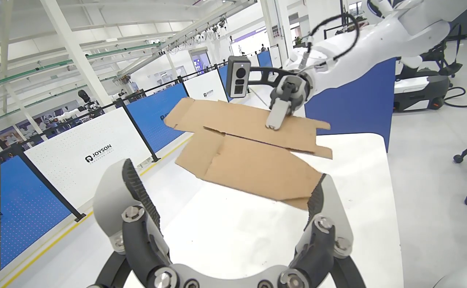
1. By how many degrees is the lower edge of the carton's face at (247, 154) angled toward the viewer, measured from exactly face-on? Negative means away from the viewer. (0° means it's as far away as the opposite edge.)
42
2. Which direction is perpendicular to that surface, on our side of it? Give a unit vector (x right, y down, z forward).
[0.03, -0.71, -0.70]
